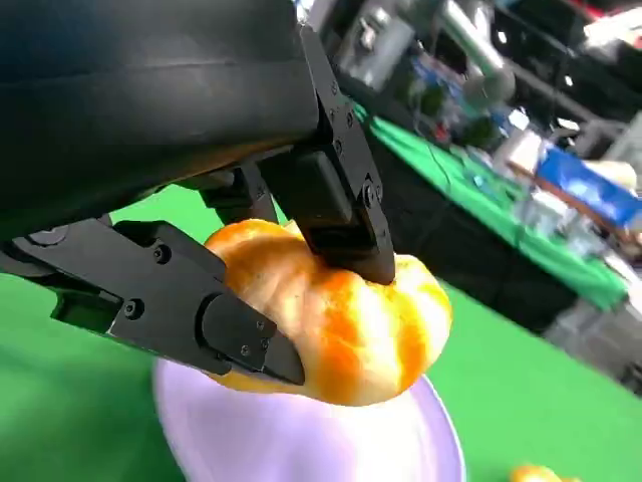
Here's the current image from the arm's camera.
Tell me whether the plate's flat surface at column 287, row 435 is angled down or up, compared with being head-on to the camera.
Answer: Up
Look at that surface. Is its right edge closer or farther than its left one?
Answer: Farther
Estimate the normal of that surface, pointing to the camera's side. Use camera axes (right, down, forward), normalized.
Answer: x=0.48, y=-0.79, z=-0.39
